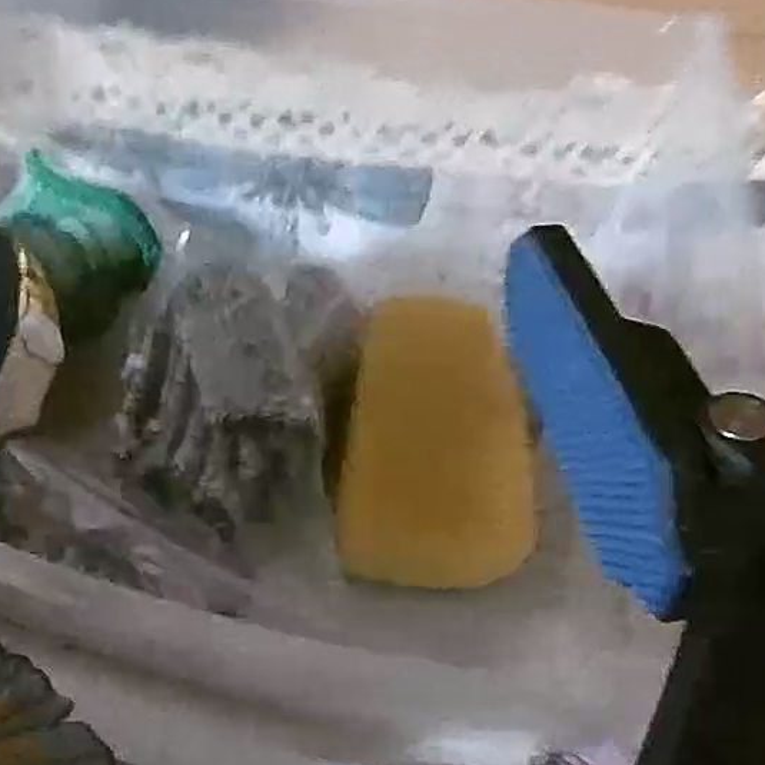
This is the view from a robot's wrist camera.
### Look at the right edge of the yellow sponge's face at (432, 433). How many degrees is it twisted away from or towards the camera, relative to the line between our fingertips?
6 degrees towards

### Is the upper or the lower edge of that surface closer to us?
lower

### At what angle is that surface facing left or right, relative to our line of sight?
3 degrees right

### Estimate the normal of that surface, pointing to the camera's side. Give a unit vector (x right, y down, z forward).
x=0.00, y=-0.43, z=-0.90

